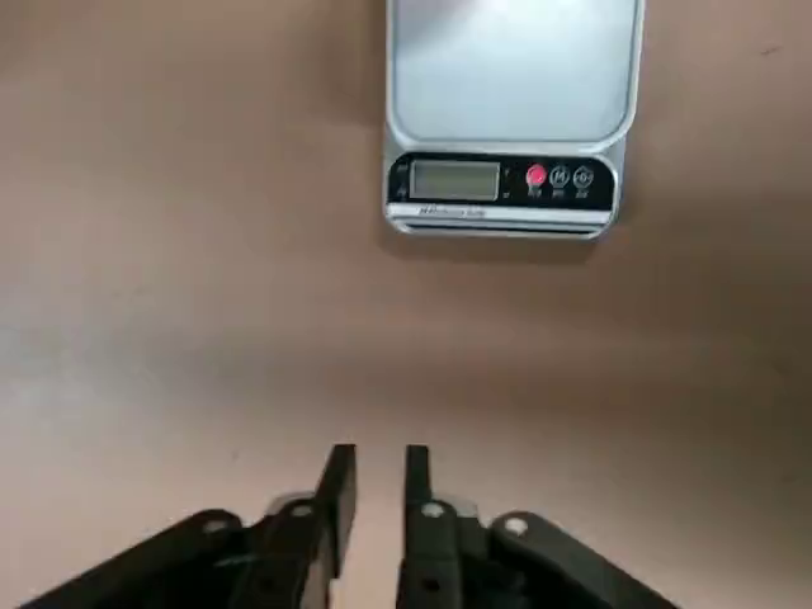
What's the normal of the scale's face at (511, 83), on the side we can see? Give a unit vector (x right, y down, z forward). (-0.06, 0.17, -0.98)
